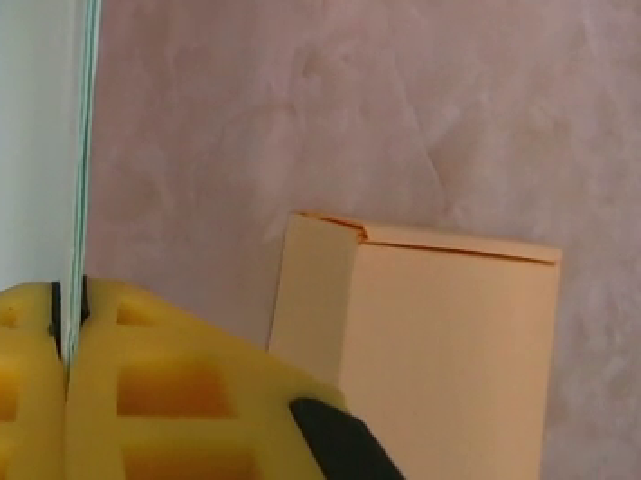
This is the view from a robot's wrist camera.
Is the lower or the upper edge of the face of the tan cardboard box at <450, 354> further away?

lower

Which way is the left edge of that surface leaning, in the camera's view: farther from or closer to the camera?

closer

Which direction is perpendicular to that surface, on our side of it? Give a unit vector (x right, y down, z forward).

x=0.60, y=0.18, z=-0.78

